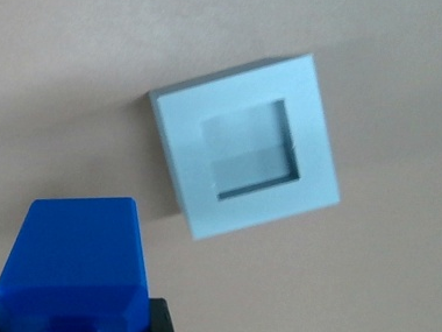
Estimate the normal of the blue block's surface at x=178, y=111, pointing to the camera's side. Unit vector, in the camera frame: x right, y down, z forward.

(0.21, 0.23, -0.95)

